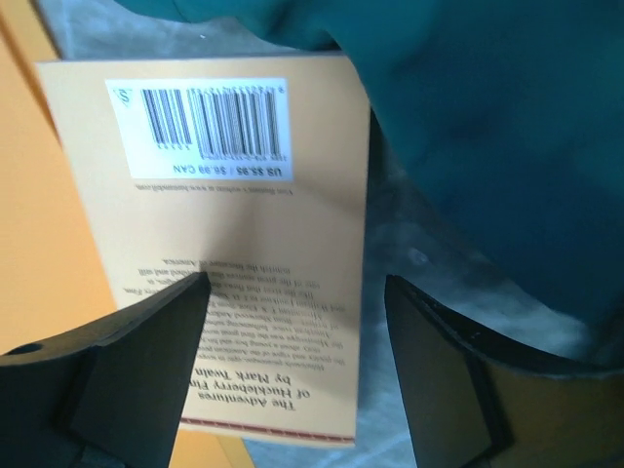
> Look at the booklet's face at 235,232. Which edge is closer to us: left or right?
right
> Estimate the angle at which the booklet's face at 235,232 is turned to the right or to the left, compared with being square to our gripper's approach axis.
7° left
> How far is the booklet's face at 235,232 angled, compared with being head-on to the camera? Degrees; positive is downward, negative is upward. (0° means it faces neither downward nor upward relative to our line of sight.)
29
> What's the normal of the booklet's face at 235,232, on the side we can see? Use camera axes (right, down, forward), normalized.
[-0.12, 0.46, -0.88]
